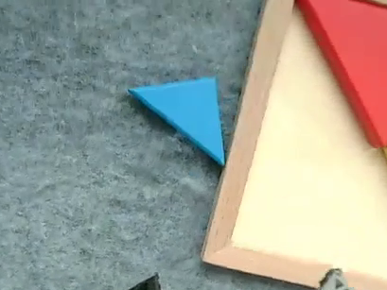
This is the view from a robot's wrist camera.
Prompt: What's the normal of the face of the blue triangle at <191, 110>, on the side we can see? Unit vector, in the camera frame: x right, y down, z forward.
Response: [0.09, -0.06, -0.99]

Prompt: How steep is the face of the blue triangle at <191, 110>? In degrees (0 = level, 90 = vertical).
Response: 4°

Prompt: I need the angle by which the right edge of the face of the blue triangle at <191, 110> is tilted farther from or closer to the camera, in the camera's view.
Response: 5° farther

